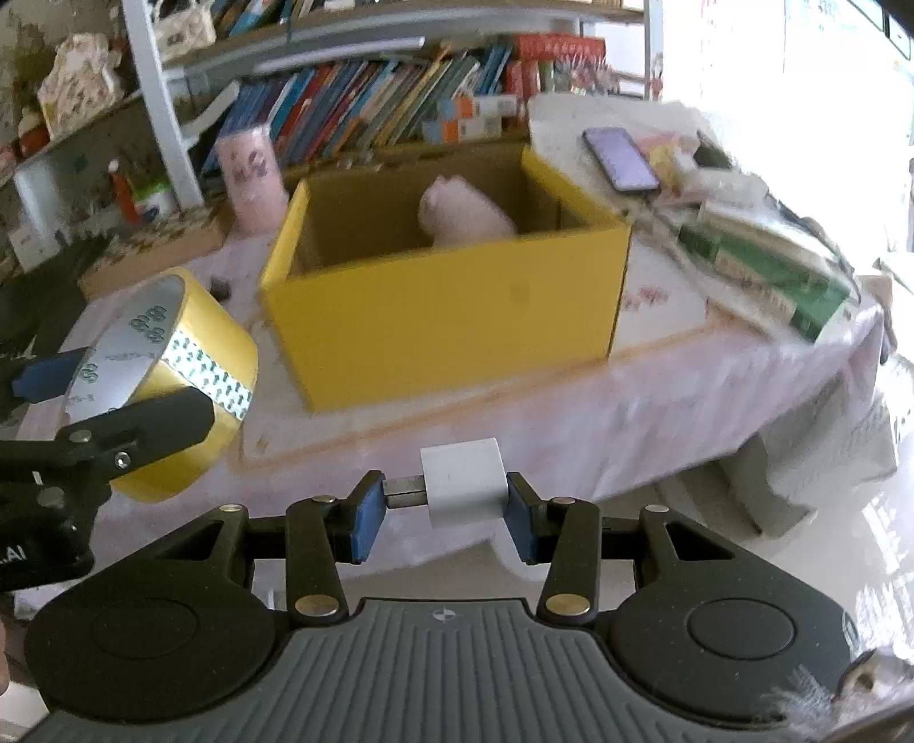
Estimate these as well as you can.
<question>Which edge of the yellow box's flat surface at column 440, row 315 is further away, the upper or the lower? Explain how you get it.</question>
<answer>Normal (right, down, forward): x=0.20, y=0.69, z=-0.70
Result: Lower</answer>
